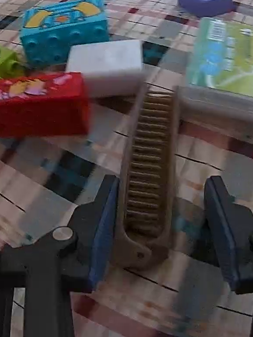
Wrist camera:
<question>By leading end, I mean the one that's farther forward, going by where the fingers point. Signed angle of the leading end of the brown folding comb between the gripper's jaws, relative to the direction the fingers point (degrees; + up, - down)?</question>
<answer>33</answer>
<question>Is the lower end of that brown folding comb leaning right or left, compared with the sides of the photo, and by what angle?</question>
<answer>Left by 4 deg</answer>
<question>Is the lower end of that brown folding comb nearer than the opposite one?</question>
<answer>Yes</answer>
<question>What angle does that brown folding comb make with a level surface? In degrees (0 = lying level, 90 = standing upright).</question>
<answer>3 deg</answer>
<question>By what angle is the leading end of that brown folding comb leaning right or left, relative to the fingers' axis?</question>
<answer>Right by 3 deg</answer>
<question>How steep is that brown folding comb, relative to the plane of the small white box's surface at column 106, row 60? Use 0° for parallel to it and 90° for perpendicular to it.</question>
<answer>3 deg</answer>
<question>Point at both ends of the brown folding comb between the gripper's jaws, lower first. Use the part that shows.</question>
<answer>column 141, row 268 and column 154, row 86</answer>
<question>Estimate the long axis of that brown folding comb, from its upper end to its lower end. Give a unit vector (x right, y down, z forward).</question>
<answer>(-0.11, 0.86, -0.50)</answer>
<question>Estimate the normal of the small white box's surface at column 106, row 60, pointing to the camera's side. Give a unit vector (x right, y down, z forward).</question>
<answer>(-0.10, -0.46, -0.88)</answer>
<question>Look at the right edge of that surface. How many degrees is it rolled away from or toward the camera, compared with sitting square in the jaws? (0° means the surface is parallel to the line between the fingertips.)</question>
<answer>0 deg</answer>
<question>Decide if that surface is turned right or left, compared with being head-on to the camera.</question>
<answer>Left</answer>
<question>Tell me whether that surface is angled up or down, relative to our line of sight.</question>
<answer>Up</answer>
